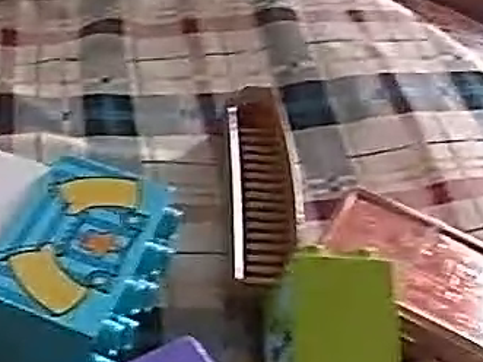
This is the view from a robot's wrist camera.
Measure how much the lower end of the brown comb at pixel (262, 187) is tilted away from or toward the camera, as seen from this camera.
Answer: toward by 48°
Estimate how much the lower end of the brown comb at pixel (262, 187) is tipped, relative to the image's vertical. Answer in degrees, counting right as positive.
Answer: 3
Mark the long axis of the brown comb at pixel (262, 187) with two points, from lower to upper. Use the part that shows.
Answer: (265, 288) and (255, 87)
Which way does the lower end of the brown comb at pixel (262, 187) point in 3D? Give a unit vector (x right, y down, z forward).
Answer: x=0.02, y=0.67, z=-0.74
